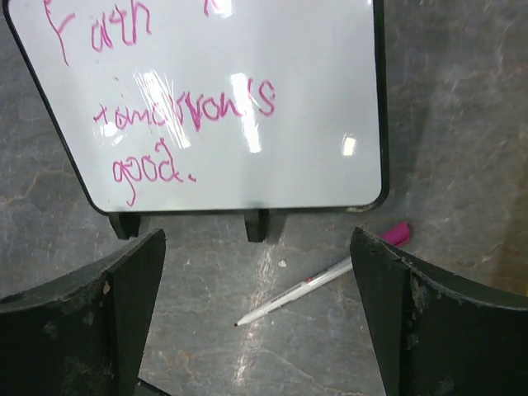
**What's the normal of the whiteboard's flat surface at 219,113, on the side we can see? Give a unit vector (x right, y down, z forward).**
(-0.28, 0.45, -0.85)

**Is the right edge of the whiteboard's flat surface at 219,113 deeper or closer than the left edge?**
Closer

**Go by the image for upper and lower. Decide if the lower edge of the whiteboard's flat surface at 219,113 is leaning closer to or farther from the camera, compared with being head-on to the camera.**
Farther from the camera

